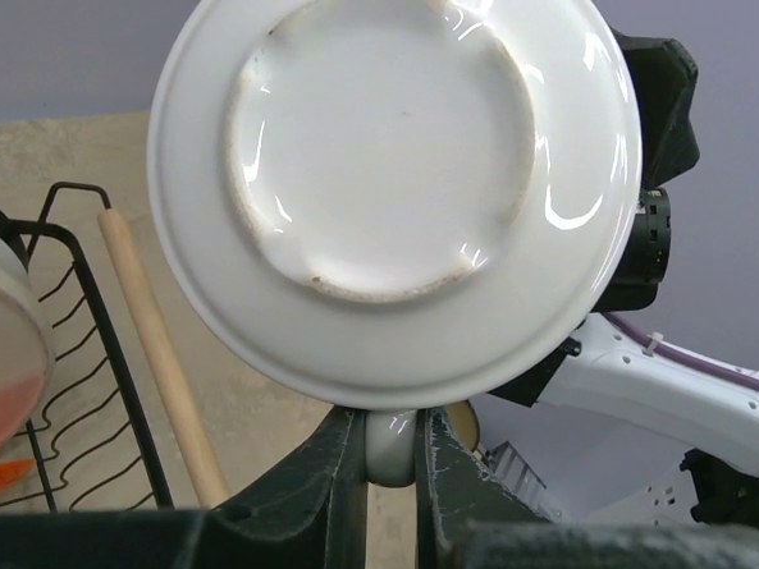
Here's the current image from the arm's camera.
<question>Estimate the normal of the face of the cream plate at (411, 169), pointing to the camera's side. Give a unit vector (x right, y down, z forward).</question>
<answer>x=-0.15, y=0.03, z=-0.99</answer>
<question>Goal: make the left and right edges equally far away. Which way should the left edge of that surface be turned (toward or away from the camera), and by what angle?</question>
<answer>turn it toward the camera by 5°</answer>
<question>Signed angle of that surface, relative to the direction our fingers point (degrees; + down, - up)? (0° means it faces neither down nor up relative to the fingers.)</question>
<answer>-44</answer>
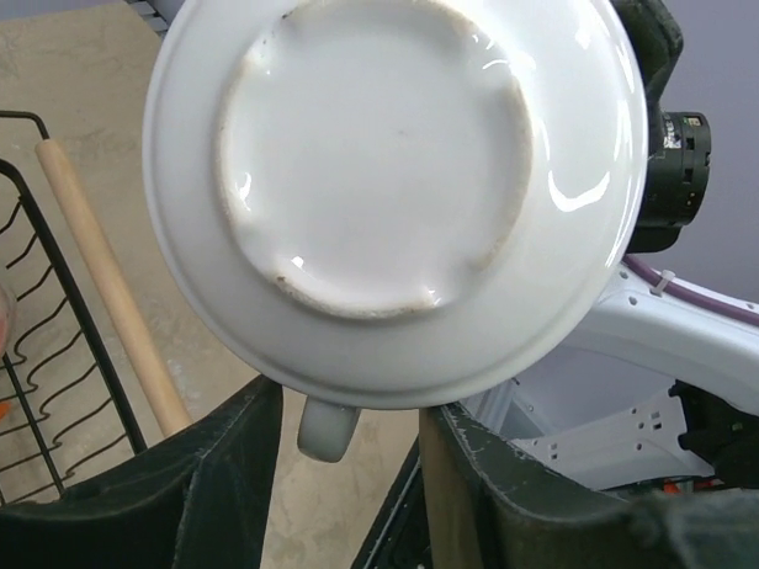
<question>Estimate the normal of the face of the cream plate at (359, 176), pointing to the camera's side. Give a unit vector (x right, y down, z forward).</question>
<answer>x=-0.20, y=0.15, z=-0.97</answer>
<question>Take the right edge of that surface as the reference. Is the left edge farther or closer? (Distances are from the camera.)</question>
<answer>farther</answer>
